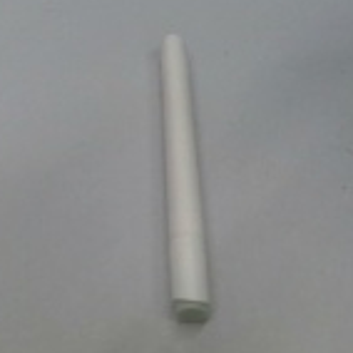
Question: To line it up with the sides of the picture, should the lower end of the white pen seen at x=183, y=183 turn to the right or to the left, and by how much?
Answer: turn it left by 4°

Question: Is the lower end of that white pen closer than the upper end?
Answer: yes

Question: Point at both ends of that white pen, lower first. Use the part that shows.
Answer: x=193, y=322 and x=171, y=35

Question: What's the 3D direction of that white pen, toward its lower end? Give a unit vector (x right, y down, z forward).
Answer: x=0.06, y=0.75, z=-0.66

